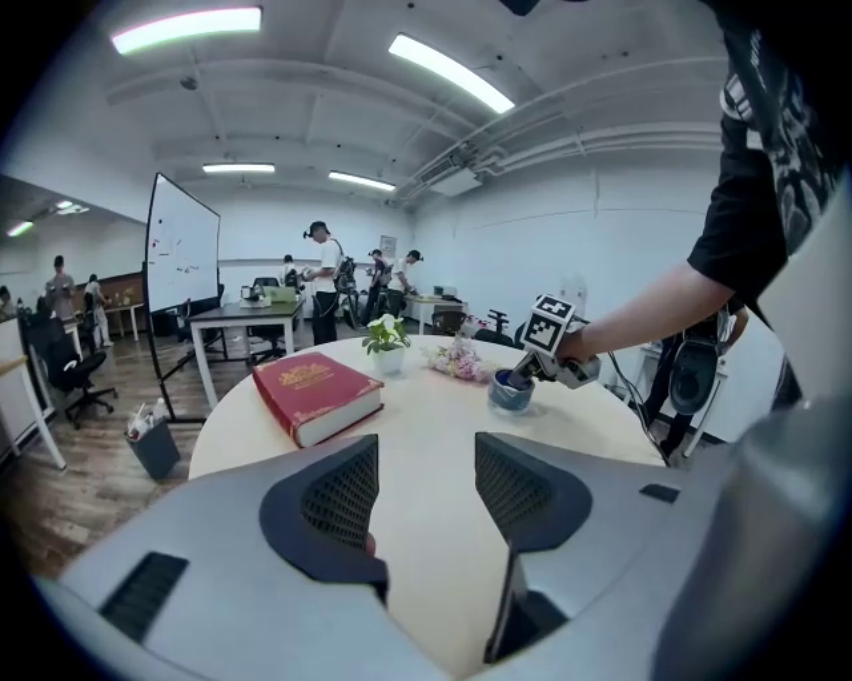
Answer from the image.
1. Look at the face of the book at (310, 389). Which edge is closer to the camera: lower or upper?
The lower edge
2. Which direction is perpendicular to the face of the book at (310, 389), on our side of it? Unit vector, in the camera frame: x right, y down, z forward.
[0.04, -0.96, -0.29]
